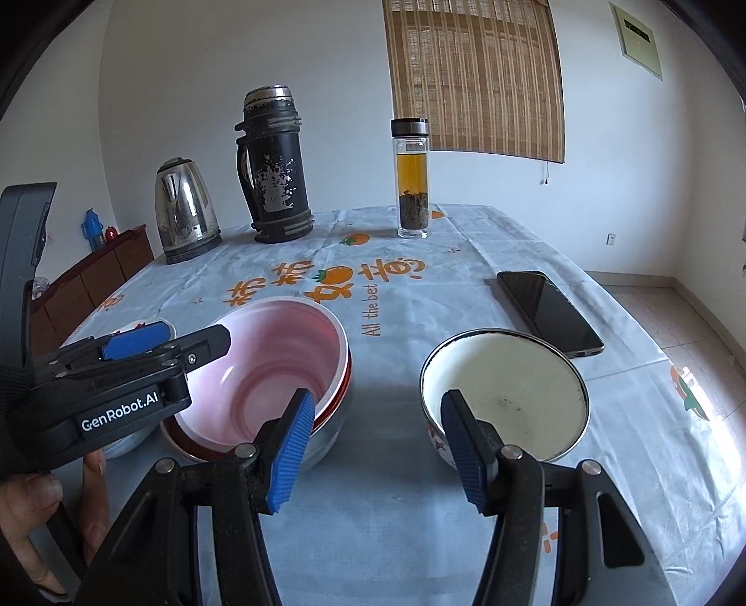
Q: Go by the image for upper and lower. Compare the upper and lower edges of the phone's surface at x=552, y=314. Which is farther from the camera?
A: the upper edge
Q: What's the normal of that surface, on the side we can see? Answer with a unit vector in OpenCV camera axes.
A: x=-0.10, y=-0.84, z=-0.54
